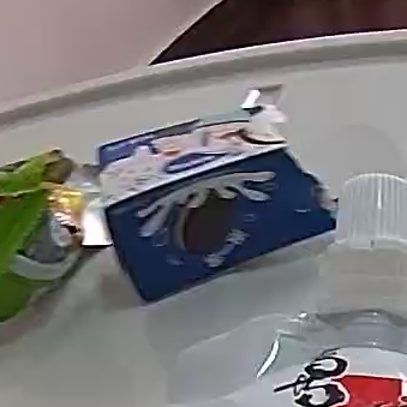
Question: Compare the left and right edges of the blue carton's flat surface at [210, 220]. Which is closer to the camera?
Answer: The left edge

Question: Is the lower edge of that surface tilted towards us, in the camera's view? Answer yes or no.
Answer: No

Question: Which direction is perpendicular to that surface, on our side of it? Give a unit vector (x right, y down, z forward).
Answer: [0.20, 0.44, -0.87]

